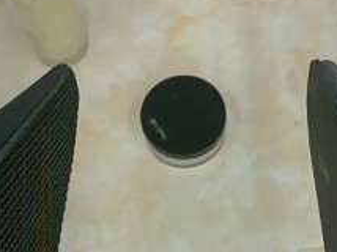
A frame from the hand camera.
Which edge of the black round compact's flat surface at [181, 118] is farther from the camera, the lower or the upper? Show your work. Normal (right, down, forward): (-0.09, -0.35, -0.93)
Result: Upper.
